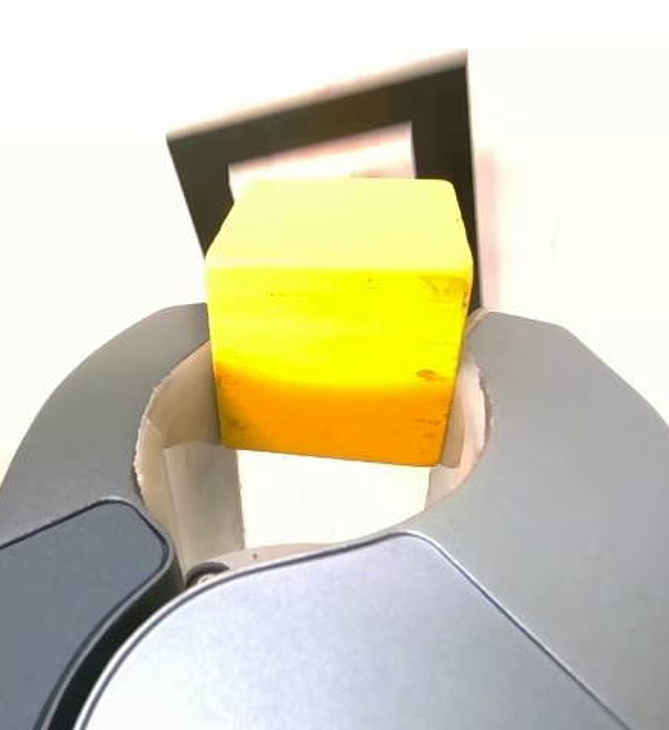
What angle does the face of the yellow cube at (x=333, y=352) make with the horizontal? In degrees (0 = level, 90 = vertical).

5°

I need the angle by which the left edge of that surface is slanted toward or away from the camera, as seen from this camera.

4° away

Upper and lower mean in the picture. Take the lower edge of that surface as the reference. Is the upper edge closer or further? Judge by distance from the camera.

closer

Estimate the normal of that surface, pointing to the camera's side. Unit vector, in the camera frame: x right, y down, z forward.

(-0.06, 0.50, -0.86)

